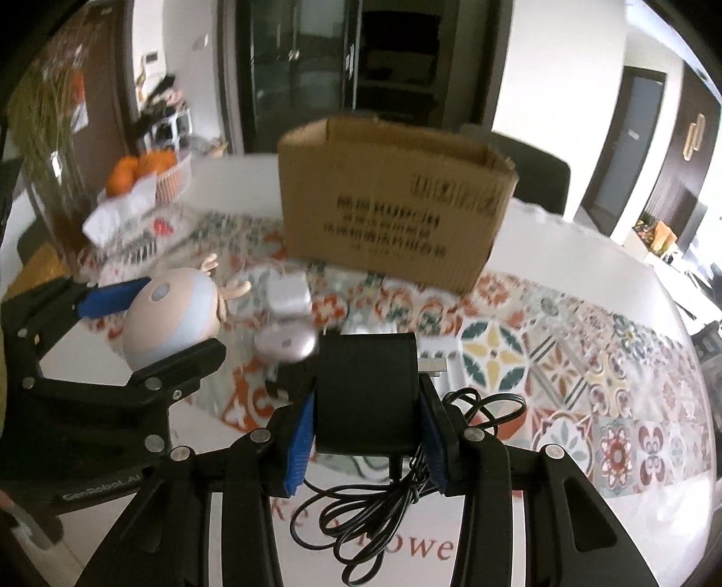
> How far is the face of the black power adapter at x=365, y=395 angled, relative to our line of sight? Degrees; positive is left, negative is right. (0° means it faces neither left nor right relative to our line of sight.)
2
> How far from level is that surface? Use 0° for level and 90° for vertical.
16°
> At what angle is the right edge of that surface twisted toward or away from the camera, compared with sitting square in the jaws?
Toward by 2°
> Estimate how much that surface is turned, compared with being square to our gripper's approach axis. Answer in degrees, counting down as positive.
-39
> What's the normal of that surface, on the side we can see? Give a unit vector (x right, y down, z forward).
(-0.05, -0.47, -0.88)
